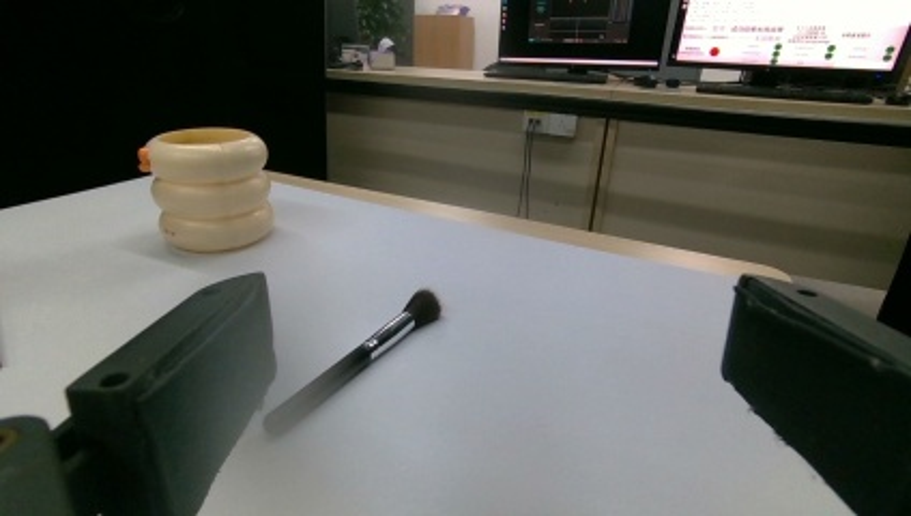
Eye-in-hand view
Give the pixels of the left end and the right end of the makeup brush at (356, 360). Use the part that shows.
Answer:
(266, 429) and (437, 298)
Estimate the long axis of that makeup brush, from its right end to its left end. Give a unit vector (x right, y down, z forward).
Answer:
x=-0.52, y=0.36, z=-0.77
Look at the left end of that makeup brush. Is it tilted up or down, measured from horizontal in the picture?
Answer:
down
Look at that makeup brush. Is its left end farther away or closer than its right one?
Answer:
closer
